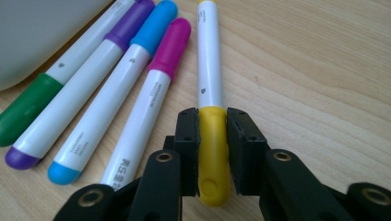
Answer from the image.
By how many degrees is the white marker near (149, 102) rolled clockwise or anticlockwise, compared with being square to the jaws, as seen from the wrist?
20° clockwise
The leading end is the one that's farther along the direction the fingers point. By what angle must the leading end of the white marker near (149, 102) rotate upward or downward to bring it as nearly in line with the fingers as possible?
Turn it 52° down
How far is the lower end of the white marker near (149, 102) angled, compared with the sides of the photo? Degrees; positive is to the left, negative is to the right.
22
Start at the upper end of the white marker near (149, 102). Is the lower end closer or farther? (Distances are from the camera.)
Closer
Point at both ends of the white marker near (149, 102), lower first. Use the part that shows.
(113, 189) and (183, 18)
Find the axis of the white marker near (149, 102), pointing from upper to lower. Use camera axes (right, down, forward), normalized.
x=-0.29, y=0.90, z=-0.34
